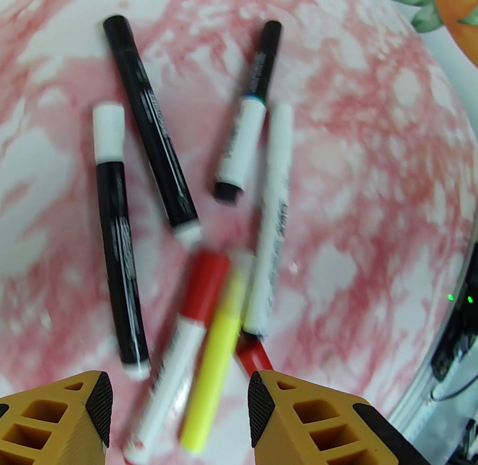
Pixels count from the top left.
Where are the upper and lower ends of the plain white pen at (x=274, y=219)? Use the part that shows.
(x=283, y=101) and (x=254, y=336)
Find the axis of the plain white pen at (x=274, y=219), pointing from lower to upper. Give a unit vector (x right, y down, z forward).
[0.15, -0.98, 0.11]
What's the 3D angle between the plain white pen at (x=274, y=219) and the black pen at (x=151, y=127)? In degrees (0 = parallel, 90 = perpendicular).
29 degrees
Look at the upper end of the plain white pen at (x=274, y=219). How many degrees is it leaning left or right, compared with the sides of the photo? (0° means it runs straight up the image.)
7 degrees right
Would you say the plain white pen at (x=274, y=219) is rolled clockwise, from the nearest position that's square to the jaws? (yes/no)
yes
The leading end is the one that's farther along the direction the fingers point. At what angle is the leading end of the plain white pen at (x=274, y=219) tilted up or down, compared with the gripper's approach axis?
59 degrees up
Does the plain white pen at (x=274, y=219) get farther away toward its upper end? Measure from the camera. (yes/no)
yes
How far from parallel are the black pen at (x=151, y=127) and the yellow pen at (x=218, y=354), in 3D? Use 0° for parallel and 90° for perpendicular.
32 degrees
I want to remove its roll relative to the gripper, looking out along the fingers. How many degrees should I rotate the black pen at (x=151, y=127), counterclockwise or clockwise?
turn it 21 degrees clockwise
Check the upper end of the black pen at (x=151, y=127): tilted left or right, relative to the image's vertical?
left
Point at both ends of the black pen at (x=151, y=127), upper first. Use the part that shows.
(x=112, y=16) and (x=191, y=244)
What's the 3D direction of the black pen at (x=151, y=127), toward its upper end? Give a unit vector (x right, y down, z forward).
[-0.31, -0.95, -0.10]
